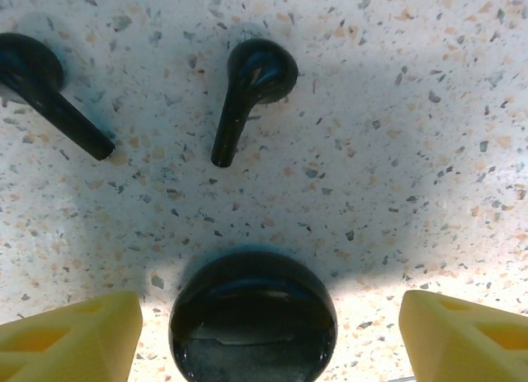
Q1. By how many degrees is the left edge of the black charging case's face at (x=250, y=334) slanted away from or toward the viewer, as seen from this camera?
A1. 3° toward.

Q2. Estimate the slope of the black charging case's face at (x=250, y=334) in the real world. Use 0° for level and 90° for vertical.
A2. 4°.

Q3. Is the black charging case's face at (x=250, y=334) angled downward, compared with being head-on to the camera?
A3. Yes.

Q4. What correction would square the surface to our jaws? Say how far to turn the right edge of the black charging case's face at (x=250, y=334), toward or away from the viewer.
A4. Turn it 5° toward the viewer.

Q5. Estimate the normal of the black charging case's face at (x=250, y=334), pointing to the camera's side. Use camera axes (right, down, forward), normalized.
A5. x=0.08, y=0.30, z=-0.95

